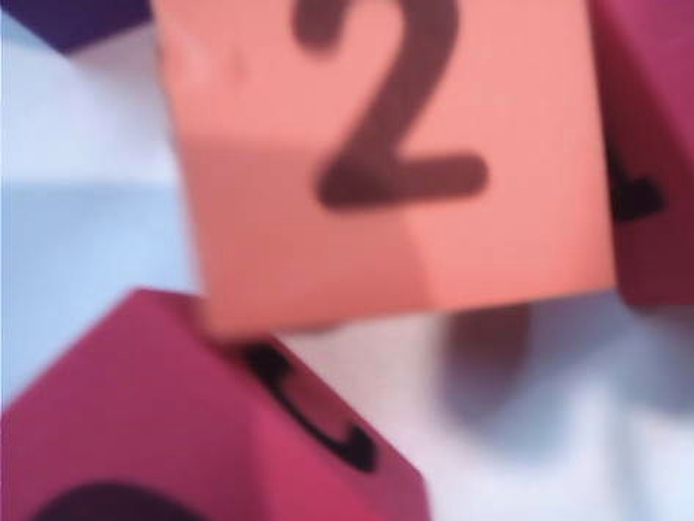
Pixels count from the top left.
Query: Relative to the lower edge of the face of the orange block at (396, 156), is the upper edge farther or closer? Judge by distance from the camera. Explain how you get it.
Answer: Normal (right, down, forward): [-0.02, -0.09, -1.00]
Result: farther
